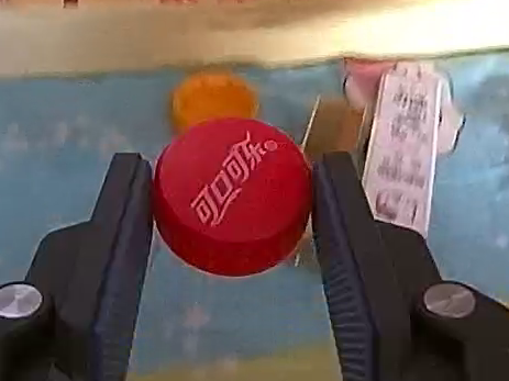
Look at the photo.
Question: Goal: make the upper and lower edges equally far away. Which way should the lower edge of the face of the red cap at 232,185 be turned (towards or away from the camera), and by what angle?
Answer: turn it away from the camera by 25°

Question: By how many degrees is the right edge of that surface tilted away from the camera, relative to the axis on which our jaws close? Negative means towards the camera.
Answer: -1

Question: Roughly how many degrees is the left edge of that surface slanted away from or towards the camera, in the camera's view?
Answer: 0°

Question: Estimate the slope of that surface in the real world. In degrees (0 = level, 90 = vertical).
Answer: 13°

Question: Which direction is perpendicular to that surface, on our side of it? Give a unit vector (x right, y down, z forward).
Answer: [0.02, -0.42, -0.91]

